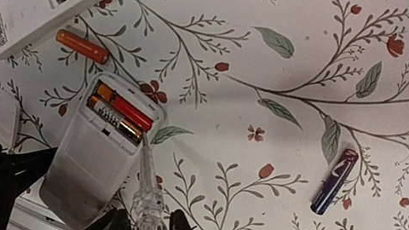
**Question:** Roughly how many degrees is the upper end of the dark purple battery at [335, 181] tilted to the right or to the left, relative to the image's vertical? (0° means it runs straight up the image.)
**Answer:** To the right by 33°

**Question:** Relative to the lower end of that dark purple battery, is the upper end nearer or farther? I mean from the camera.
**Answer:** Nearer

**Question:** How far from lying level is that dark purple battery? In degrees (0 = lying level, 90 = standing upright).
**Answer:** 2°

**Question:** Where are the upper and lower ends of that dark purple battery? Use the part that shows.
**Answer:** [354, 150] and [314, 211]

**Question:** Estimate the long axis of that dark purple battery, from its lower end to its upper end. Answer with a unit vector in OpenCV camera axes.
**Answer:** x=0.37, y=-0.86, z=-0.35

